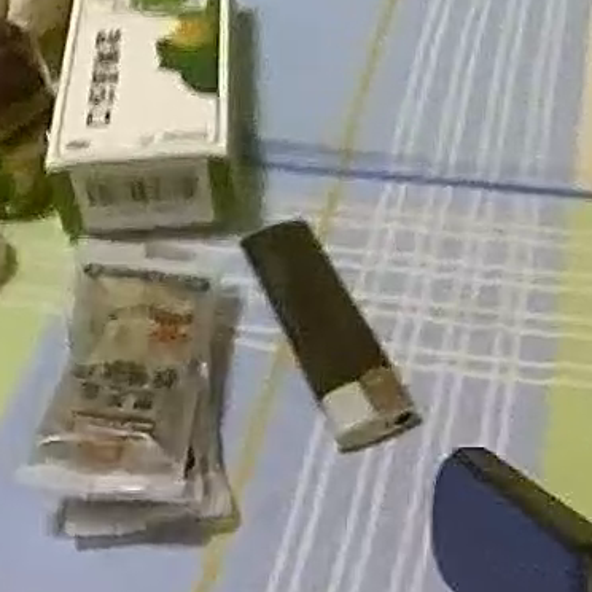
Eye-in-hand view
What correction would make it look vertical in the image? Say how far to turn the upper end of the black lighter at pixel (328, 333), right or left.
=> turn it 29 degrees right
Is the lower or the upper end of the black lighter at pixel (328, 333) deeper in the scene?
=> the upper end
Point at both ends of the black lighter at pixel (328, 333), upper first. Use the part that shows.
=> (267, 222) and (388, 443)
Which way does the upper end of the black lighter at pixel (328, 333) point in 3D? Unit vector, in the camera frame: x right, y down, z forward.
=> (-0.35, -0.65, 0.67)
